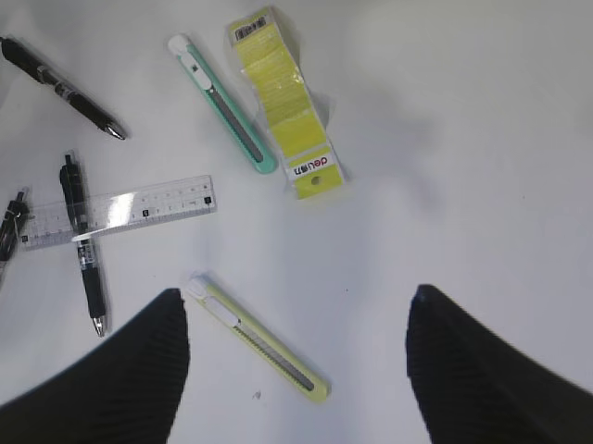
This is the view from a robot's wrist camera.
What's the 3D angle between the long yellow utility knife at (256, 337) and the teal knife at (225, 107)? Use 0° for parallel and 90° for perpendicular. 15 degrees
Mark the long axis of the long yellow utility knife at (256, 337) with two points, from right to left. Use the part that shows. (326, 398) and (190, 279)
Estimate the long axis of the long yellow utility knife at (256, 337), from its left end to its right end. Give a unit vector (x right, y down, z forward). (0.77, 0.63, -0.10)
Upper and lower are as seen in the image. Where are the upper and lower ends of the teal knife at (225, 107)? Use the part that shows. (174, 36) and (271, 171)
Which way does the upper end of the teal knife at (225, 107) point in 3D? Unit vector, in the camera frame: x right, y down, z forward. (-0.58, -0.81, 0.05)
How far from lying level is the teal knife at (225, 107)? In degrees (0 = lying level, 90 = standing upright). 4 degrees
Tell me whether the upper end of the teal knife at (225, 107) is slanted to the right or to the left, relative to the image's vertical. to the left
